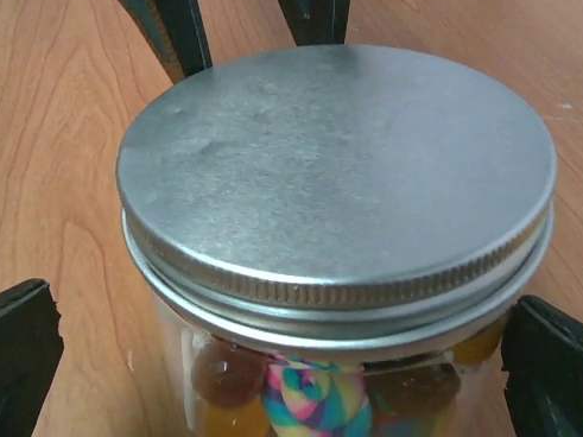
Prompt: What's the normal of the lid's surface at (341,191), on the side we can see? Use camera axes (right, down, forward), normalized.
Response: (-0.07, -0.69, -0.72)

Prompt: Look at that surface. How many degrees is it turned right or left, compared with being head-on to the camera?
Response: 0°

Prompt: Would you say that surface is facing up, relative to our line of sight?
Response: yep

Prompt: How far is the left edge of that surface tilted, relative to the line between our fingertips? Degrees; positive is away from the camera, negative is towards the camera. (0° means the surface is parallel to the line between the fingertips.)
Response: 5

